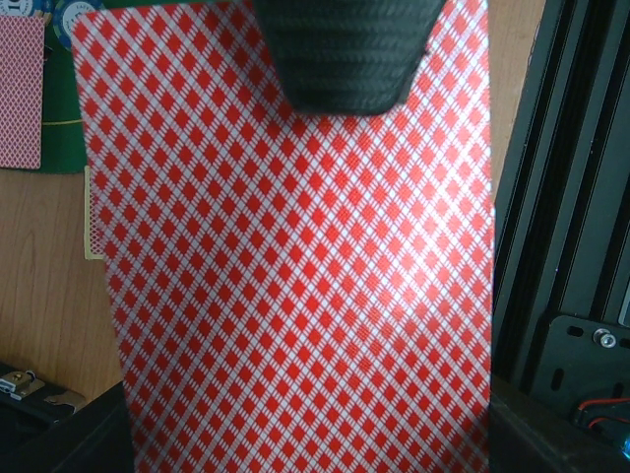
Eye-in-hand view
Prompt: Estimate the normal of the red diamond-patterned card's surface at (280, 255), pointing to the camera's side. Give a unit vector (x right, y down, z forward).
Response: x=0.03, y=0.13, z=-0.99

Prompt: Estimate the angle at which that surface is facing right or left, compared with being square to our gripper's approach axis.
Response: 2° right

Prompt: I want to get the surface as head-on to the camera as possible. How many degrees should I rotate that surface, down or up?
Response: turn it 10° up

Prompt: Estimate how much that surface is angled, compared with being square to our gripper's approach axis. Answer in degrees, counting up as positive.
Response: 17

